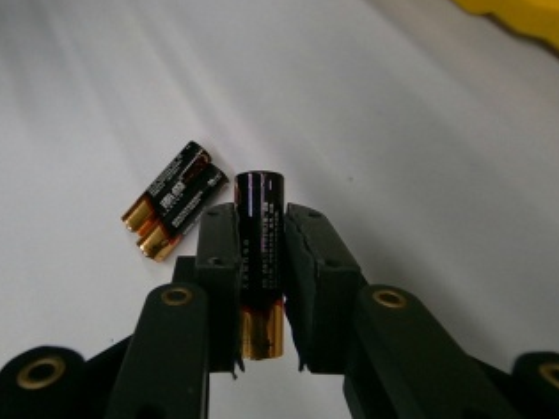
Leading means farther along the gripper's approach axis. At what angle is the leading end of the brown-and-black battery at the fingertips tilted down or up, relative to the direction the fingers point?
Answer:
up by 65°
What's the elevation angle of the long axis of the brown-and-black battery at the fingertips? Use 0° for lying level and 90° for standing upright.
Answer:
11°
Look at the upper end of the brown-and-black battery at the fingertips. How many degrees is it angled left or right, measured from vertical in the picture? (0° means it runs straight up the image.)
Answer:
0°
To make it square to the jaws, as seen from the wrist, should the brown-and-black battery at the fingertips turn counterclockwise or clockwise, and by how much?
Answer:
0°
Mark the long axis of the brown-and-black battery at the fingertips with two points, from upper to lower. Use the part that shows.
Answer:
(262, 171) and (263, 359)
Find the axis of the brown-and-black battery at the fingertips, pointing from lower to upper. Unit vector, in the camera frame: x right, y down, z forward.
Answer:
[-0.01, -0.99, 0.14]
